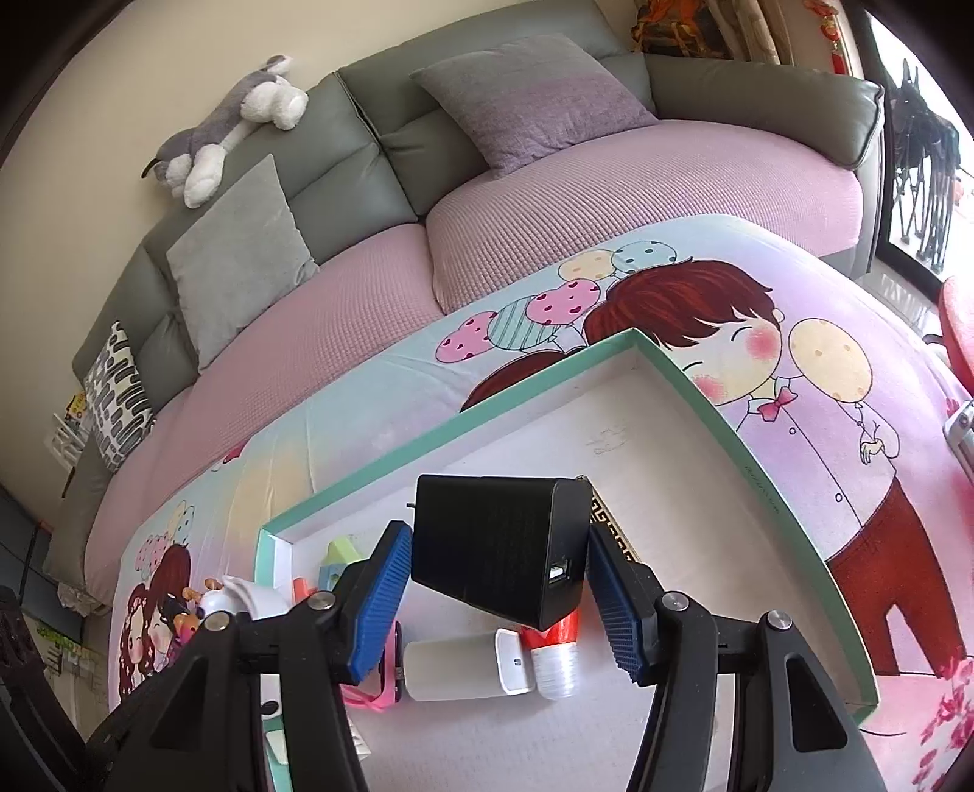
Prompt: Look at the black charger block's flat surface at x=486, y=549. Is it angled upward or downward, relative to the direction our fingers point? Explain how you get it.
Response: Normal (right, down, forward): (-0.57, -0.25, -0.78)
Fingers: (0.01, -0.17, 0.99)
Result: Up

